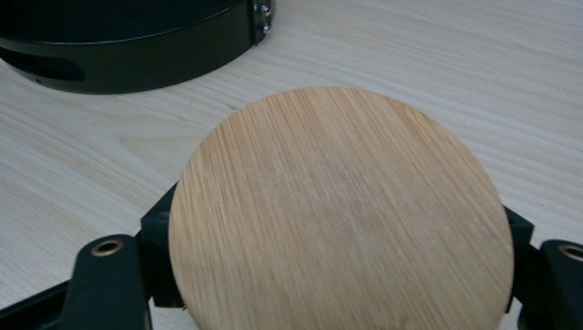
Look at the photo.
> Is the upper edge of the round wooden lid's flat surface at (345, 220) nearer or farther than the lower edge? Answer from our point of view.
farther
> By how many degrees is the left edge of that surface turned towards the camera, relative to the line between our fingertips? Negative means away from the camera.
-1
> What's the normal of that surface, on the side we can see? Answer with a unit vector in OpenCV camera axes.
[0.00, -0.50, -0.86]
